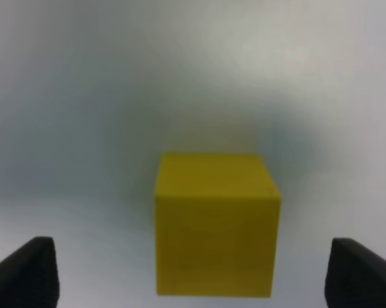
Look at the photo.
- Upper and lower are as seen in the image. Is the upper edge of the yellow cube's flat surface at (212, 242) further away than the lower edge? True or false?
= false
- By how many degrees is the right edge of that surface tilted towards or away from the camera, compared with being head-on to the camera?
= away from the camera by 6°
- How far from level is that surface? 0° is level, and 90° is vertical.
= 5°
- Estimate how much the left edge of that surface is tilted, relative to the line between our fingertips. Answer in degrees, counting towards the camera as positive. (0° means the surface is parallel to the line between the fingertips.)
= 1
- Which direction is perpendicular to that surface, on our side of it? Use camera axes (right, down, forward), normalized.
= [0.05, 0.31, -0.95]
